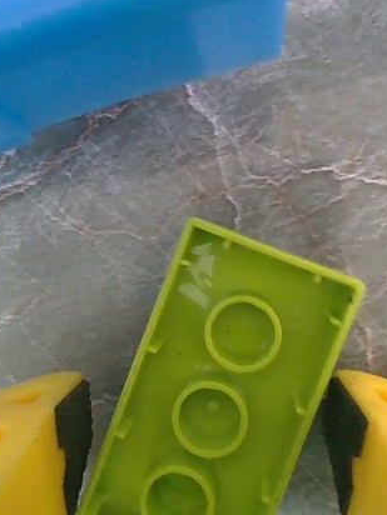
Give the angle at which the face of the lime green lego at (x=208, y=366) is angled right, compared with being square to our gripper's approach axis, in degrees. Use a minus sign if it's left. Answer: -8
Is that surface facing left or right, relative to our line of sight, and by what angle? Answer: 7 degrees left
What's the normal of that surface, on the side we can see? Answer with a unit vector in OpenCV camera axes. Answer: x=-0.15, y=0.06, z=-0.99
